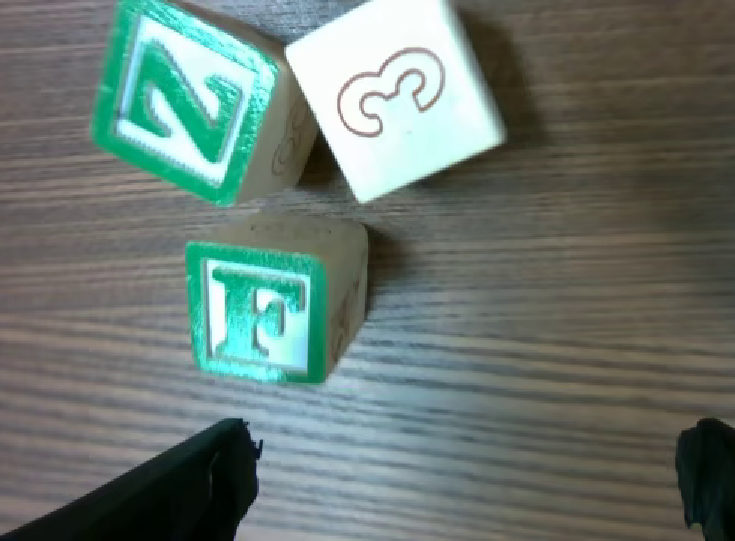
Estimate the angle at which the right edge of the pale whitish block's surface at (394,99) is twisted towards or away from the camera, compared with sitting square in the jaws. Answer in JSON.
{"direction": "towards", "degrees": 6}

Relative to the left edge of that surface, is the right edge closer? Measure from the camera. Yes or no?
Yes

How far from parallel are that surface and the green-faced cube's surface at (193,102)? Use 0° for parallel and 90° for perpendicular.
1 degree

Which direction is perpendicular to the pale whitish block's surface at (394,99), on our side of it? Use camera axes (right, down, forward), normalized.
(-0.30, 0.33, -0.90)

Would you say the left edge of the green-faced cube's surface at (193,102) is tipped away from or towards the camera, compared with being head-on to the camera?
Away

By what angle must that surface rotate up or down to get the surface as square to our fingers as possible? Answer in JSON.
{"turn": "down", "degrees": 7}

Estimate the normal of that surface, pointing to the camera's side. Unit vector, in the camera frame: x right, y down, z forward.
(-0.28, 0.32, -0.91)

